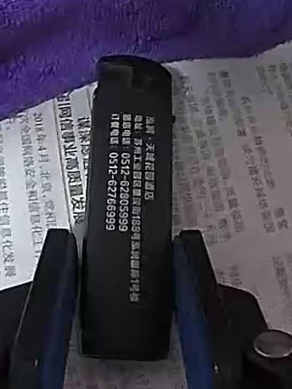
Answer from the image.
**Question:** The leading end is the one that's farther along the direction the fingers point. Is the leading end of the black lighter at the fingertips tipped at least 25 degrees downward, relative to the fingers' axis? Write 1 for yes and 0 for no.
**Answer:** 0

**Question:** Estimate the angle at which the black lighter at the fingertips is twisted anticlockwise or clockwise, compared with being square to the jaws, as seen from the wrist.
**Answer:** Clockwise by 1 degree

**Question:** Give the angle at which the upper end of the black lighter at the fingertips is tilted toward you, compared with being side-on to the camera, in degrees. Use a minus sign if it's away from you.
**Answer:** -20

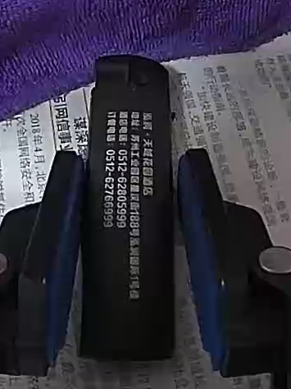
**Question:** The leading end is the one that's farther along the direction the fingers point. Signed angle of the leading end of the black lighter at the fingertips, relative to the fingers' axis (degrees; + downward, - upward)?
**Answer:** -37

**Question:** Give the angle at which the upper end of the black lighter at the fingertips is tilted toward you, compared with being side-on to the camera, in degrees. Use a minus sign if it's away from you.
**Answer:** -21

